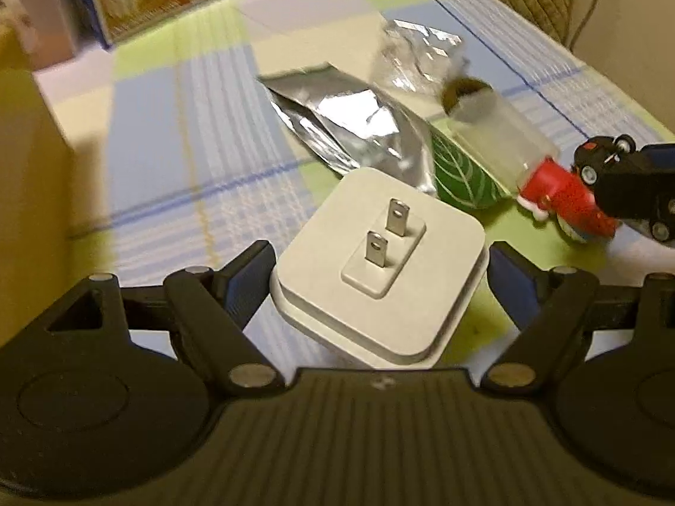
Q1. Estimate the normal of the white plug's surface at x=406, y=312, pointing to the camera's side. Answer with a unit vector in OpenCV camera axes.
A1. (-0.02, -0.46, -0.89)

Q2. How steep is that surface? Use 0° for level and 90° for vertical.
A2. 4°.

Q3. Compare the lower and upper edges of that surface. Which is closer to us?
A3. The lower edge.

